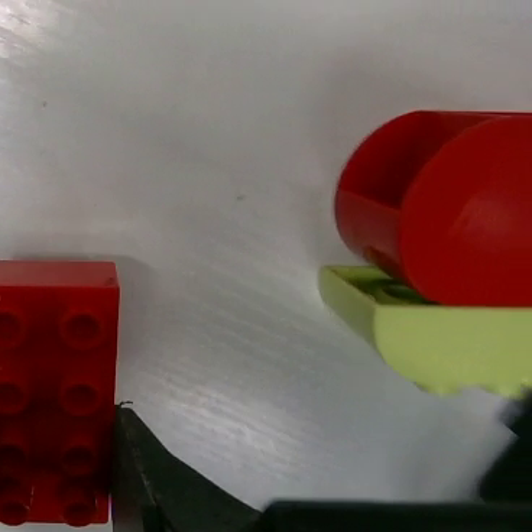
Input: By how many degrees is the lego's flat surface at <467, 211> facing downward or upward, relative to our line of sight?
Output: 15° downward
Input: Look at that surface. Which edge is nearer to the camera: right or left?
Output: The left edge
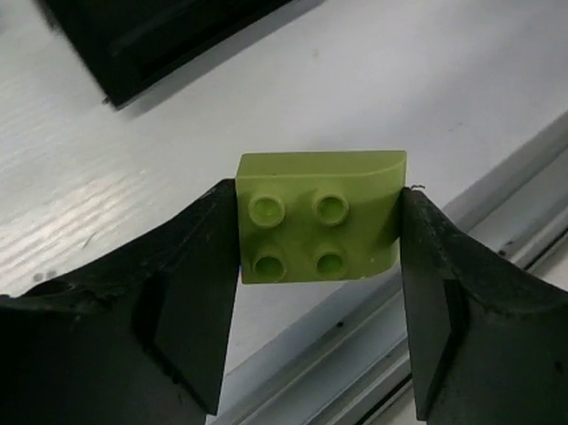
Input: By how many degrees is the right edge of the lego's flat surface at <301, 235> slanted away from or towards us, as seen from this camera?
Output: 7° away from us
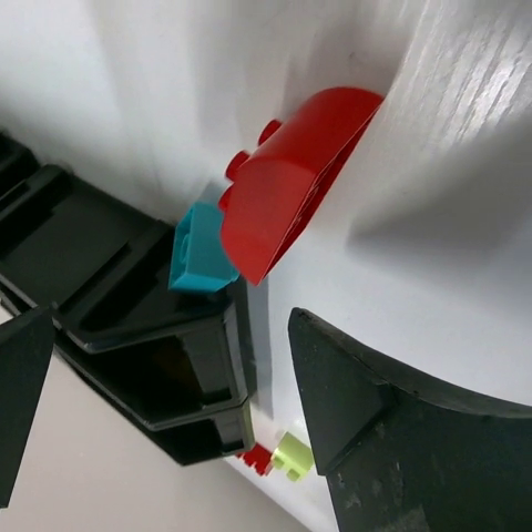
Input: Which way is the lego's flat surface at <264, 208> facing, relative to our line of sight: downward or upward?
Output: Downward
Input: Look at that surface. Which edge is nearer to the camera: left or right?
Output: The right edge
